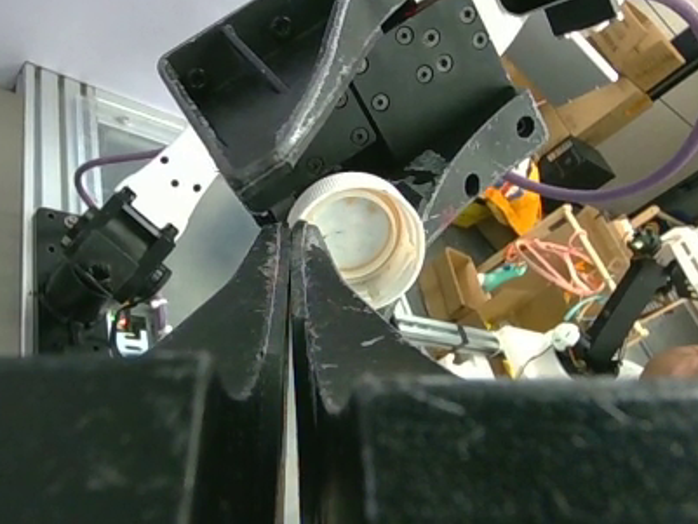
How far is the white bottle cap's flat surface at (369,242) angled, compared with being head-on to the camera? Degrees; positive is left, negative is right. -13
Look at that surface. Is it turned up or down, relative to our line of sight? Down
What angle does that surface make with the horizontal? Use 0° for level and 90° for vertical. 60°
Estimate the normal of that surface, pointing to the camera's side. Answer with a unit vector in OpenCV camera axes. x=0.20, y=0.24, z=-0.95
